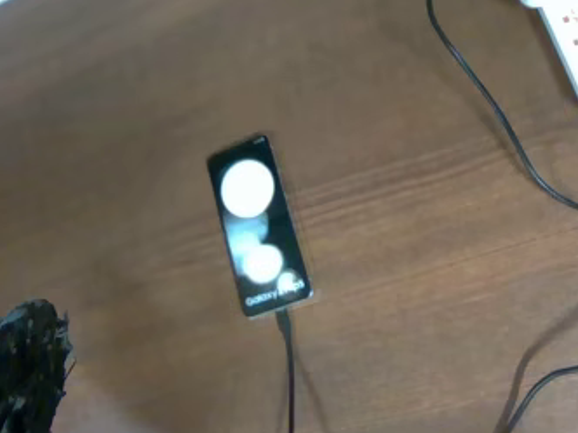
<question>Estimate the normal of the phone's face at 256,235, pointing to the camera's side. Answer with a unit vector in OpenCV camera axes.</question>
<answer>x=-0.38, y=-0.11, z=-0.92</answer>
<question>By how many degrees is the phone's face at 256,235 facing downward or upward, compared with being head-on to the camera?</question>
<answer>upward by 5 deg</answer>
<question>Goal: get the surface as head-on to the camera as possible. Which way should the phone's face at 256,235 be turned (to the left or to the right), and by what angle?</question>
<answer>turn it to the right by 26 deg</answer>
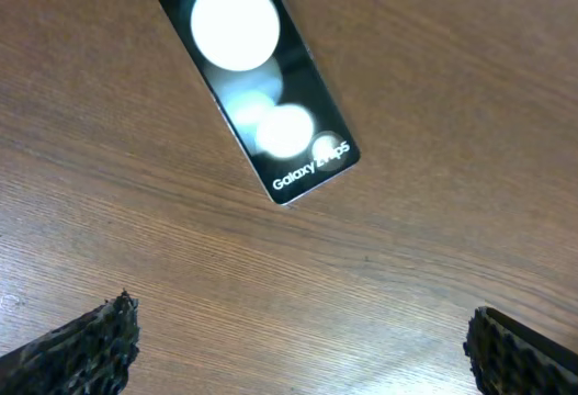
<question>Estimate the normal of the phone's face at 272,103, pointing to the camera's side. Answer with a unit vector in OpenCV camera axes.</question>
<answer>x=0.09, y=0.10, z=-0.99</answer>
